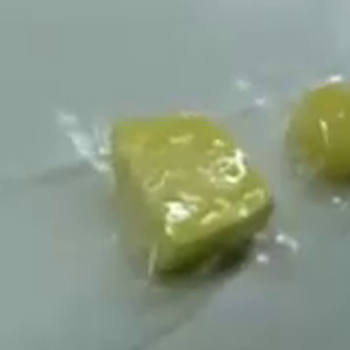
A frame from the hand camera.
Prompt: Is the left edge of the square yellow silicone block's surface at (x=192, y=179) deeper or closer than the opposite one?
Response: closer

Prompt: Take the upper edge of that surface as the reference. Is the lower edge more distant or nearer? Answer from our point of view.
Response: nearer

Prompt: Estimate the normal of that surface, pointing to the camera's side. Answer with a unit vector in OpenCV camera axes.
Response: x=0.31, y=-0.57, z=-0.76

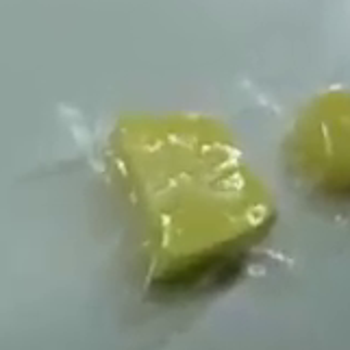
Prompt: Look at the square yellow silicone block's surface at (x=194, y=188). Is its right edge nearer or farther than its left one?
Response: farther

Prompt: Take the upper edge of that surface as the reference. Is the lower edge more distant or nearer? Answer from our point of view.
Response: nearer

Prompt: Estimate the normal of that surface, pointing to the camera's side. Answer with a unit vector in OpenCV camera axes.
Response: x=0.38, y=-0.50, z=-0.78

